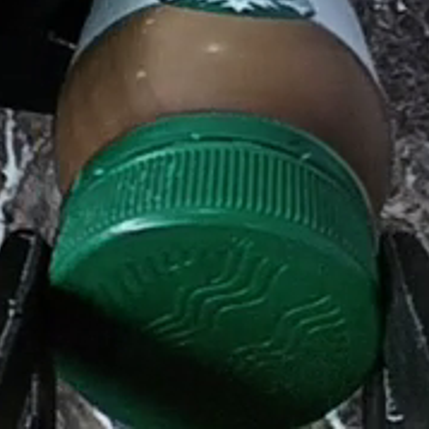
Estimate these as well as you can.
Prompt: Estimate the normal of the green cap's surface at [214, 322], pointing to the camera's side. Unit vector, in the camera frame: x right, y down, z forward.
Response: x=-0.03, y=0.52, z=-0.85

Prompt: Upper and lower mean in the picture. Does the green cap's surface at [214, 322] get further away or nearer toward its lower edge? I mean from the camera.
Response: further away

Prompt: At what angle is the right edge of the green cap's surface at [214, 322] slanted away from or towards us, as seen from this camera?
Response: 2° towards us

